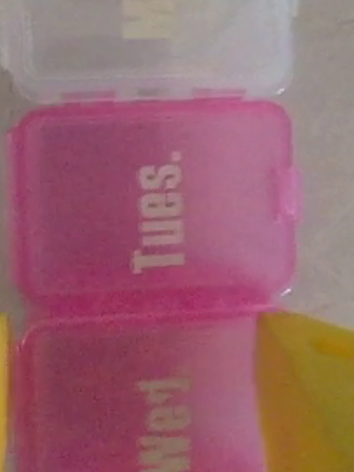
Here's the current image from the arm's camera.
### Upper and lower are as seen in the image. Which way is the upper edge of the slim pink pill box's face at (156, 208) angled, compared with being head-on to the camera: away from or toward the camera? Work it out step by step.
Normal (right, down, forward): x=0.17, y=0.21, z=-0.96
Result: toward

